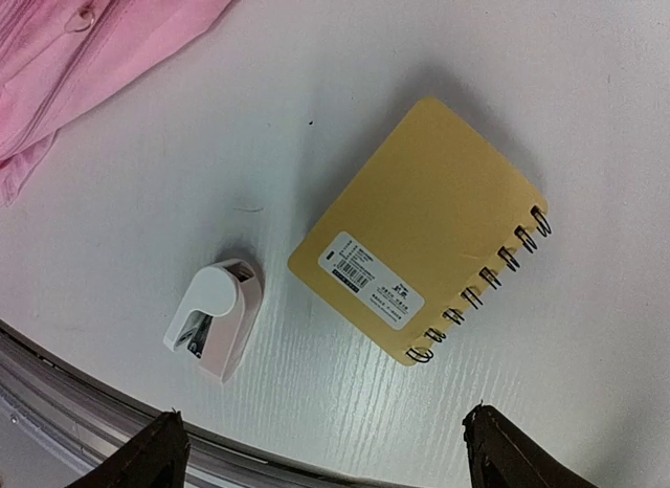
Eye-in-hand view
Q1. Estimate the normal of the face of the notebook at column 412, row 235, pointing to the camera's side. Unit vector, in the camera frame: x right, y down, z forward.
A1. (-0.16, 0.09, -0.98)

